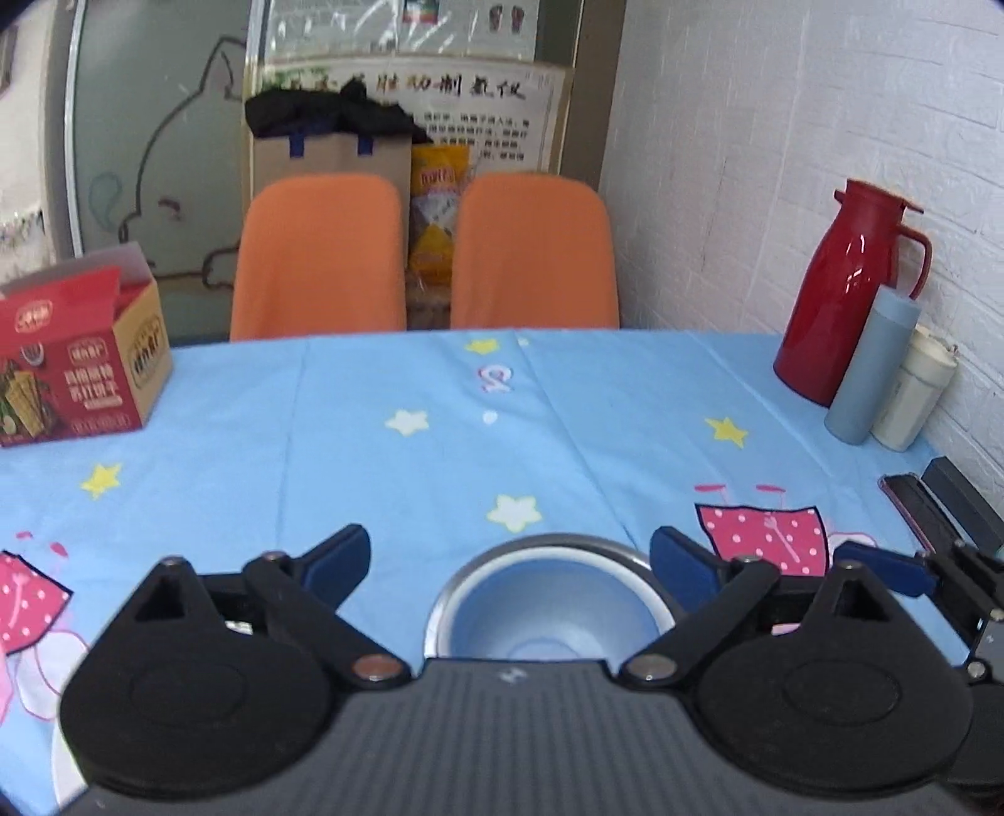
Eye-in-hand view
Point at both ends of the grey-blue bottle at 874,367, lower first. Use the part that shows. 840,440 and 902,293
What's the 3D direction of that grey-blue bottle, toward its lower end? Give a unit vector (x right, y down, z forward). x=-0.08, y=0.83, z=0.56
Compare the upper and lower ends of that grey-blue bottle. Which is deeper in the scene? Lower.
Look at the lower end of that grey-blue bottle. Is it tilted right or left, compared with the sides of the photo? Left.
